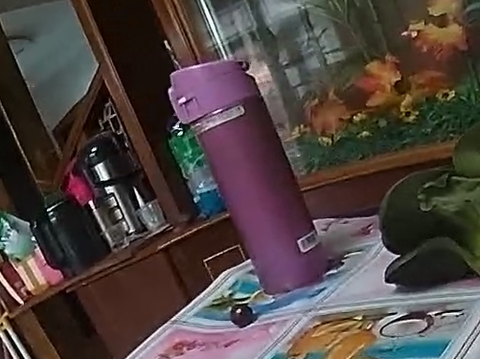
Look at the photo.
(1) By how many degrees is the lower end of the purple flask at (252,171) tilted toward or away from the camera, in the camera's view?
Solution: away by 3 degrees
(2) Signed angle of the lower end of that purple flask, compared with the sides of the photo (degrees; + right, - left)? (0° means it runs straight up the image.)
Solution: 24
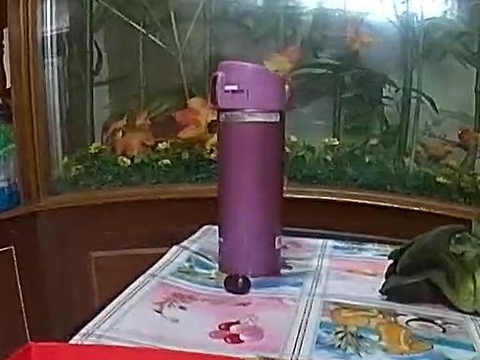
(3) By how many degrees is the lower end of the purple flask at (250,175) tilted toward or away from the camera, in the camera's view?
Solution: away by 6 degrees
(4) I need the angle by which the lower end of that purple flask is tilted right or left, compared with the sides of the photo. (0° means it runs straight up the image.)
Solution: left by 1 degree
